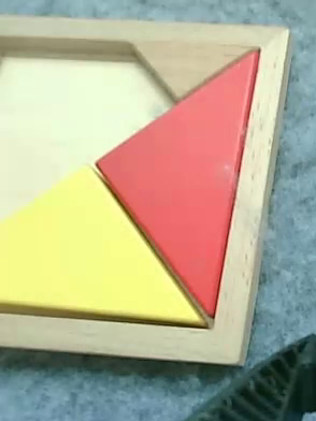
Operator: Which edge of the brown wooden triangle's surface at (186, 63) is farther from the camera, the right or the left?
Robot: the left edge
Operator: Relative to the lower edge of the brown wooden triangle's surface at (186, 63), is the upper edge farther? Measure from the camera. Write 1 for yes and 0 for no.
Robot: 1
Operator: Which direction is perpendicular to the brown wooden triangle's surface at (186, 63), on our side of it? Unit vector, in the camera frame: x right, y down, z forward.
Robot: [-0.37, -0.39, -0.84]
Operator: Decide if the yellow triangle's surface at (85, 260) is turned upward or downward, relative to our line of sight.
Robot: upward
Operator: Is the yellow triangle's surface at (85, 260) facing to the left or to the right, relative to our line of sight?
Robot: to the left
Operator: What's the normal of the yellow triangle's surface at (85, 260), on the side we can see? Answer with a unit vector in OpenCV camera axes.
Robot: [-0.38, -0.36, -0.85]
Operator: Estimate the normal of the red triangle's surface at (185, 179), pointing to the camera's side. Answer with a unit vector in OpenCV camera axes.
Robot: [-0.37, -0.37, -0.85]
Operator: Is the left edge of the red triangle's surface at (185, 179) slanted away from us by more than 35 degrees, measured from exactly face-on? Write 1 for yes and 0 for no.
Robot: 0
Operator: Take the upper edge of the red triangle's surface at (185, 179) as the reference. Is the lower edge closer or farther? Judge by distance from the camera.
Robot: closer
